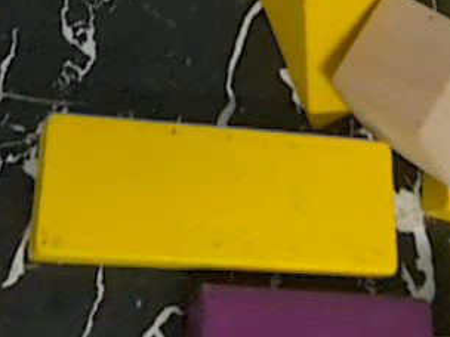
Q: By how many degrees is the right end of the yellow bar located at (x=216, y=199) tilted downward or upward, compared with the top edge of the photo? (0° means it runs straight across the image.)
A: downward by 6 degrees
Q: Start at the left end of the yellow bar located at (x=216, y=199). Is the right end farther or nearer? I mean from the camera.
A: farther
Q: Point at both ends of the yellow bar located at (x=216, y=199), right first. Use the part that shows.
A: (x=397, y=220) and (x=35, y=179)
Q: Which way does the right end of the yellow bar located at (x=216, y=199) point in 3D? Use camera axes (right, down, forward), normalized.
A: x=0.96, y=0.10, z=0.26
